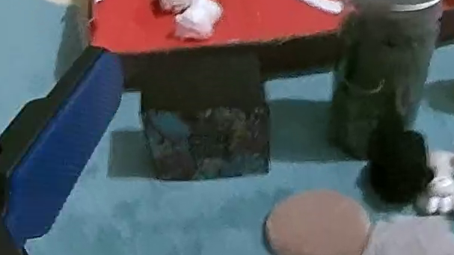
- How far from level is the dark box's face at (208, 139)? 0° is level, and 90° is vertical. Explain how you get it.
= Normal (right, down, forward): (0.09, 0.74, -0.67)
Up: (-0.05, -0.69, -0.72)
Result: 88°
